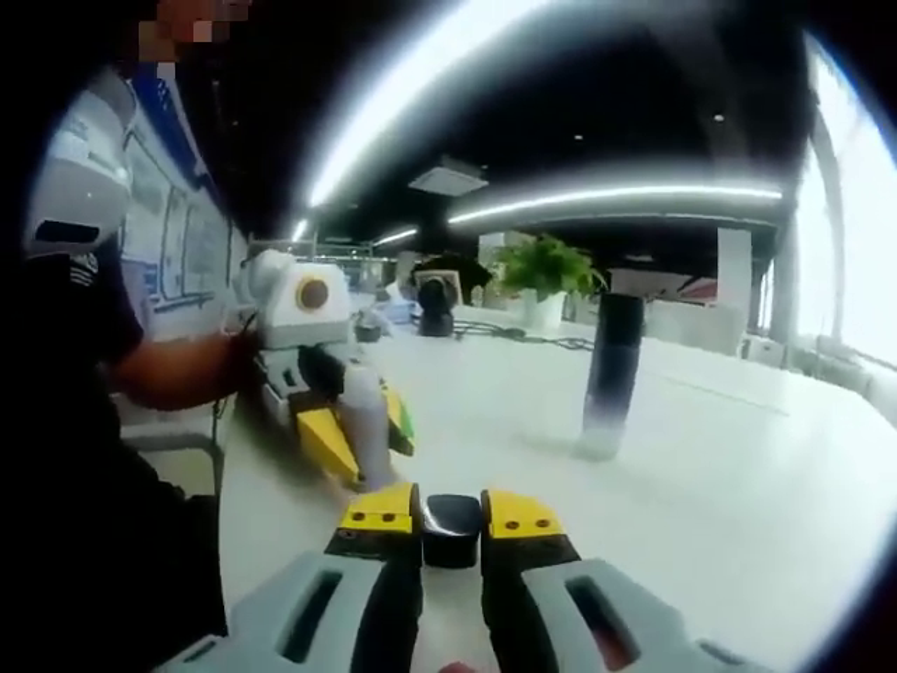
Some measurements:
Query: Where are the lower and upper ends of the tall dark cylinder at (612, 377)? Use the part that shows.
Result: (593, 458) and (623, 295)
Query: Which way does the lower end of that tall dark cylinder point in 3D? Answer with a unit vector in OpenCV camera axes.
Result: [-0.06, 0.98, 0.17]
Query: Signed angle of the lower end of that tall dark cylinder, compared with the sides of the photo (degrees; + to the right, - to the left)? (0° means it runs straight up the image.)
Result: -11
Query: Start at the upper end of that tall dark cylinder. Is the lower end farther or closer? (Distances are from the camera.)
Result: farther
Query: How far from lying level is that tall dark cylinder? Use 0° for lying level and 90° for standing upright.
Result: 90 degrees
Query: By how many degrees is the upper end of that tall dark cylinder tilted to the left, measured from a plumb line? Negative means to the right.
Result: 0
